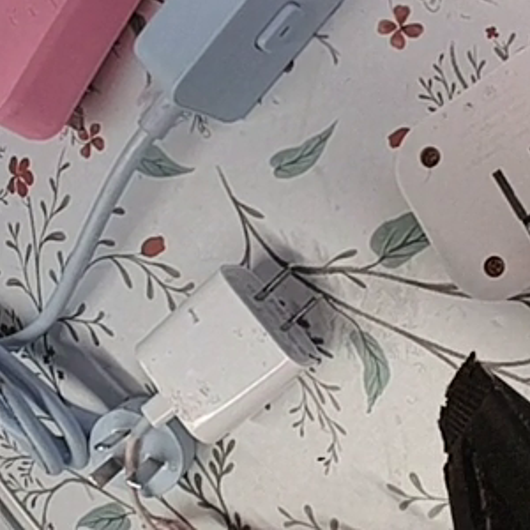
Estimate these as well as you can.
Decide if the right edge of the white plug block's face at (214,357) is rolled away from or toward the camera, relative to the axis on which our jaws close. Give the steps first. Normal (right, down, forward): [-0.35, 0.00, -0.94]
Line between the fingertips: [1.00, -0.03, 0.07]
Result: Toward
